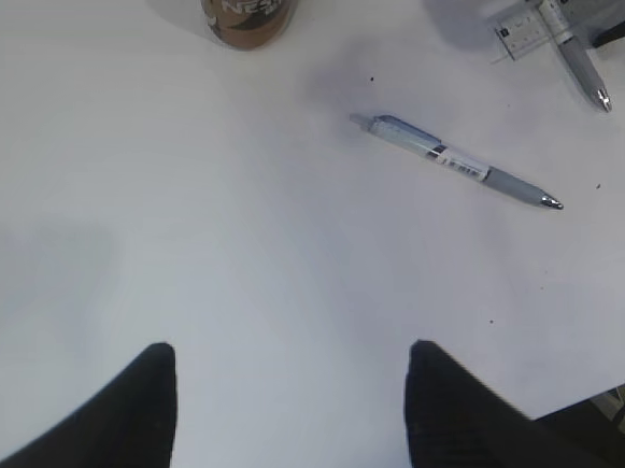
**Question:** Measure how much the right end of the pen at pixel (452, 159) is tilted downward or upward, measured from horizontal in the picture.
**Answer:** 25 degrees down

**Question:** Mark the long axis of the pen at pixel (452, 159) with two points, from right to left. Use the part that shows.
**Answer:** (561, 210) and (352, 112)

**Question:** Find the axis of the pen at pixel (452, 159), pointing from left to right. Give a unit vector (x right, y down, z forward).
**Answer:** [0.90, 0.44, 0.01]

